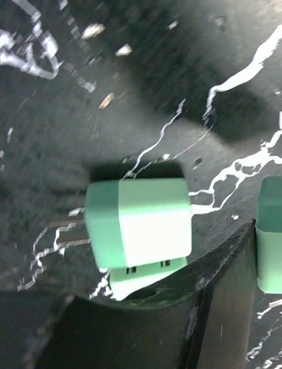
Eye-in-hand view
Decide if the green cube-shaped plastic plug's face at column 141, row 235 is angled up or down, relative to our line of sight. down
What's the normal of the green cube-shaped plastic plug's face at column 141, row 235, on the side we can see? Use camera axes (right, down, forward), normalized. (0.01, 0.57, -0.82)
